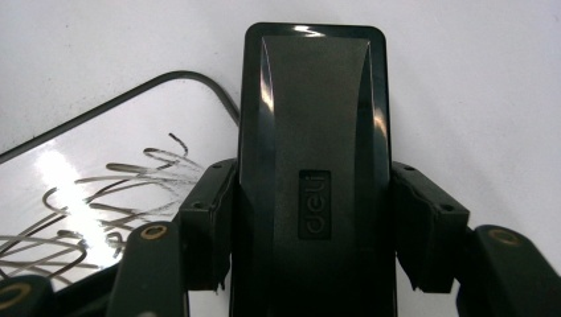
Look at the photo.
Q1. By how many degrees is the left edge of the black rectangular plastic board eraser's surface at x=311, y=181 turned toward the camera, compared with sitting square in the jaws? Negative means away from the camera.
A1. 0

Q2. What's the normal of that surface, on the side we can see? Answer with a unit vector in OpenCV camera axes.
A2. (0.01, -0.15, -0.99)

